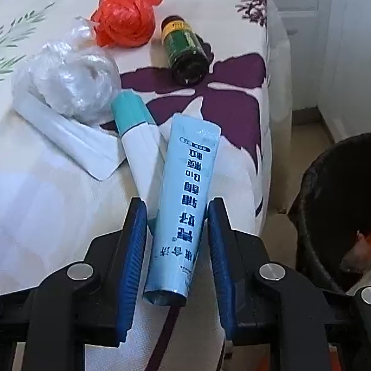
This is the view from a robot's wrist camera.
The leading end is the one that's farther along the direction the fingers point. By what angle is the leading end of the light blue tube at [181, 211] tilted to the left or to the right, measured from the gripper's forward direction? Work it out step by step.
Ends: upper [196, 116]; lower [166, 306]
Axis, lower to upper (right, down, forward): (0.13, -0.87, 0.48)
Fingers: (-0.02, -0.42, 0.91)
Result: to the right by 10°
